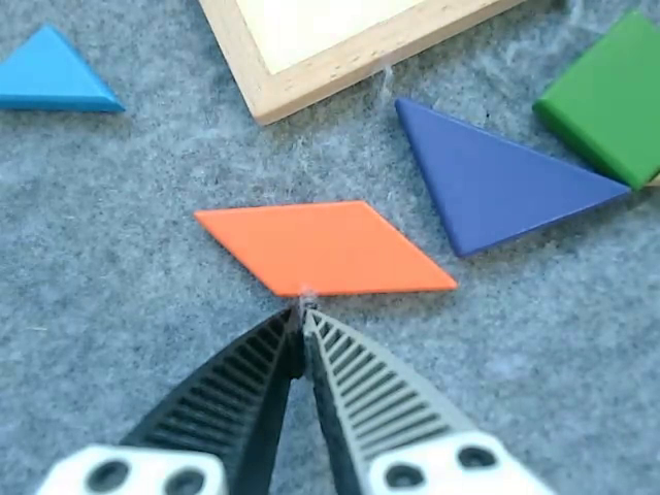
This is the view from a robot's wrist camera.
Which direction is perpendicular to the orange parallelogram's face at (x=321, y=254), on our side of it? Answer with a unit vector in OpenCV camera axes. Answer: [-0.10, -0.07, -0.99]
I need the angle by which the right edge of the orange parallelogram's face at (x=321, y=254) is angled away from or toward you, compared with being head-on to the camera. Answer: Toward by 7°
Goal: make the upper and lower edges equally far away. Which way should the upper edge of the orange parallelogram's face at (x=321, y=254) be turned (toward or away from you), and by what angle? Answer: Turn it toward me by 3°
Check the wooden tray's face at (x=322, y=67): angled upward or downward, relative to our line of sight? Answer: Up
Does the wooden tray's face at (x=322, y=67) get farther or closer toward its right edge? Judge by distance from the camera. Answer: Closer
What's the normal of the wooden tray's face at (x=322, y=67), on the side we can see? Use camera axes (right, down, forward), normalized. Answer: [-0.12, -0.10, -0.99]
